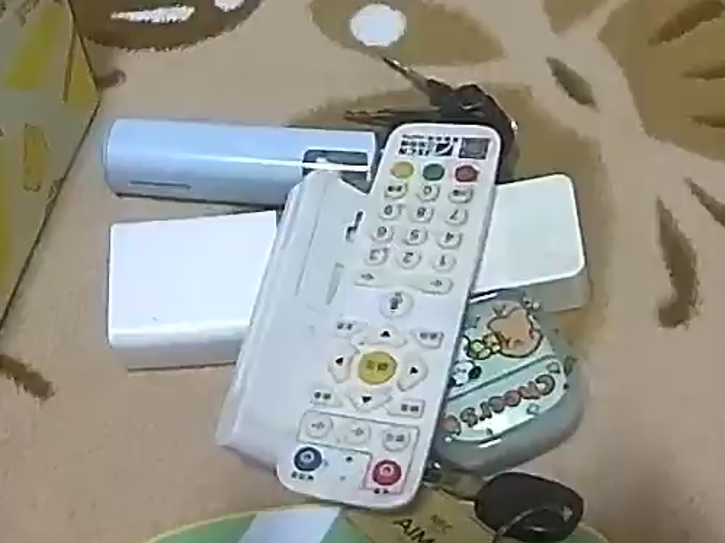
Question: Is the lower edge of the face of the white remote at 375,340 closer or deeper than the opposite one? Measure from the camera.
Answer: Closer.

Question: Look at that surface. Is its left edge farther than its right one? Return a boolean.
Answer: True

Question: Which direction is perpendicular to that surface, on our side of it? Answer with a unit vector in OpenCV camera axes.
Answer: (-0.22, -0.58, -0.79)

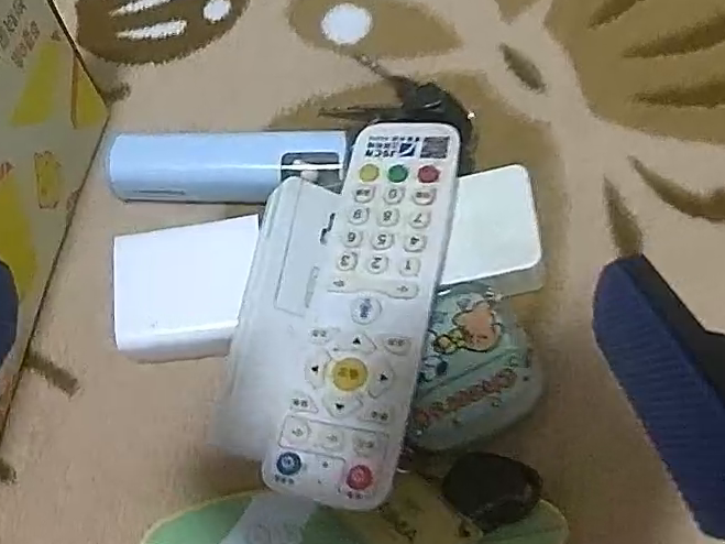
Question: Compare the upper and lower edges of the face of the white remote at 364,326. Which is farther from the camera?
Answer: Upper.

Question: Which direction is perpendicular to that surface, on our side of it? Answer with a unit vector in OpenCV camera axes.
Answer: (-0.24, -0.45, -0.86)

